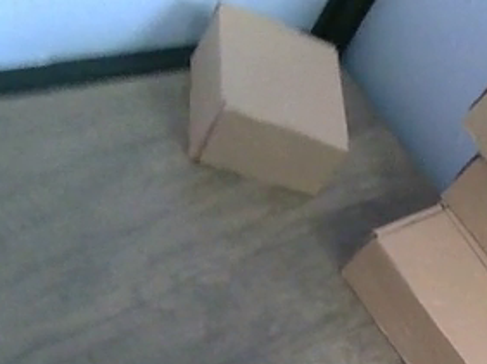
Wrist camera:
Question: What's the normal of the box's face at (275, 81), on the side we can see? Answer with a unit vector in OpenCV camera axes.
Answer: [0.37, -0.62, -0.69]

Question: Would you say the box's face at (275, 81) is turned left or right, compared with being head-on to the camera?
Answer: right

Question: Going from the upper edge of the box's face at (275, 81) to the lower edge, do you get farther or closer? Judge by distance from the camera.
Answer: closer

